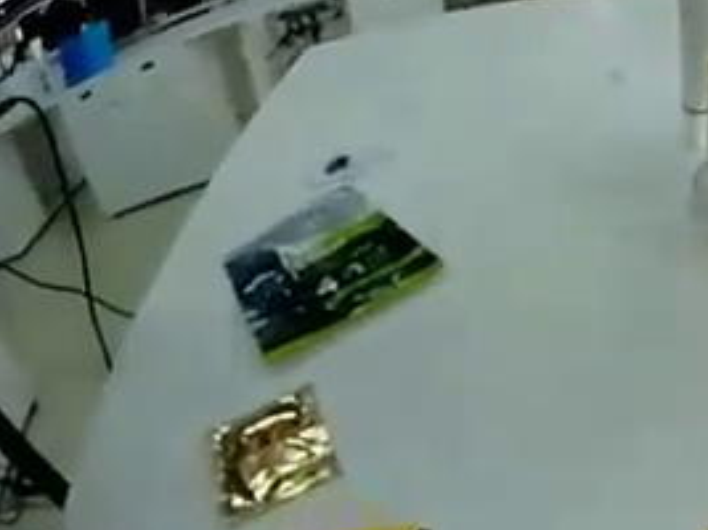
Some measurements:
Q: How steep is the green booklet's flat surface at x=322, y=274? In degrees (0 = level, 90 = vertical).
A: 1°.
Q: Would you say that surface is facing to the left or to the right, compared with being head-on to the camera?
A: To the left.
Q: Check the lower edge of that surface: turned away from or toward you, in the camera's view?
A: Toward me.
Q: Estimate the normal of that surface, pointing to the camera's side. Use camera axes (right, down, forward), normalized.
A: x=-0.33, y=-0.79, z=-0.52
